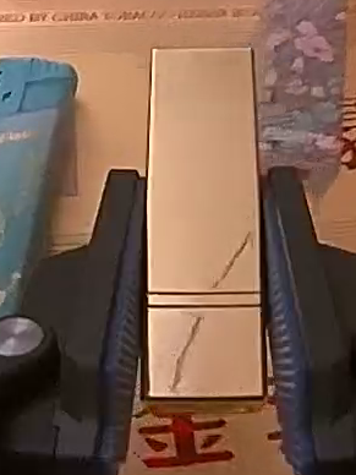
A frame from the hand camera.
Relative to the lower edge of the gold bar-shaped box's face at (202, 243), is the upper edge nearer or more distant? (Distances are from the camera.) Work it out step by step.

Normal (right, down, forward): [0.03, -0.25, -0.97]
Result: more distant

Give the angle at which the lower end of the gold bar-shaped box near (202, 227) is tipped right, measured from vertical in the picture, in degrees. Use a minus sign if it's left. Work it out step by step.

Ends: lower (204, 405); upper (201, 48)
Result: 1

